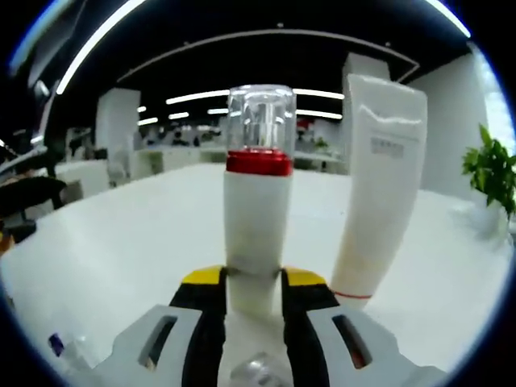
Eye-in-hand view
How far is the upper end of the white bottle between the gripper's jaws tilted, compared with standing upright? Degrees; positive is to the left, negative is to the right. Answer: 1
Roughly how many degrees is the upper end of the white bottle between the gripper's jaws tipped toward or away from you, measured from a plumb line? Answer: away from me by 4 degrees
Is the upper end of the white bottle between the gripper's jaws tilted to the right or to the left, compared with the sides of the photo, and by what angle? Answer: to the right by 1 degree
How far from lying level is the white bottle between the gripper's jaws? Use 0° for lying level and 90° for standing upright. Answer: 86 degrees
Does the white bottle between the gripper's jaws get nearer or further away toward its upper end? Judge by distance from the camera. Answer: nearer
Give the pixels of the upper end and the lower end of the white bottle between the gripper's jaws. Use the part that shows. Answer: <257, 84> and <252, 313>
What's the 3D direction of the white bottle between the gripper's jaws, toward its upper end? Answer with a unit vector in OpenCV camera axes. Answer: [0.03, -0.97, -0.23]
